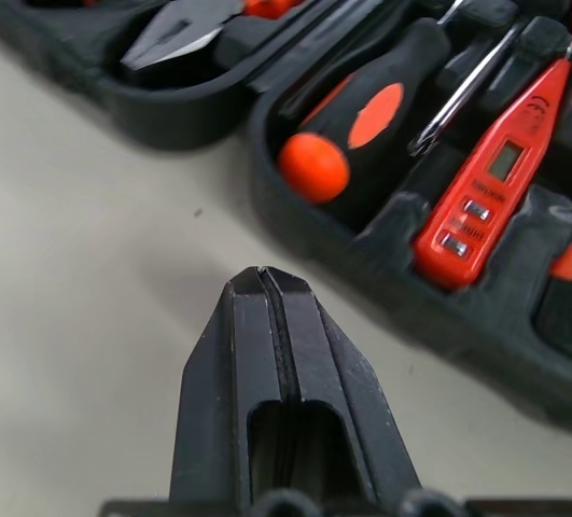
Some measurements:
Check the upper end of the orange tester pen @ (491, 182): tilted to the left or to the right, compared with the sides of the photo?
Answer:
right
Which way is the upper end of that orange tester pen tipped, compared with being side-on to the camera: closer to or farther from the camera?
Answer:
farther
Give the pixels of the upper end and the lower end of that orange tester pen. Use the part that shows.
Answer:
(563, 58) and (434, 283)
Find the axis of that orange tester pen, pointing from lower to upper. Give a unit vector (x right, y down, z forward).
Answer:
x=0.55, y=-0.69, z=0.47
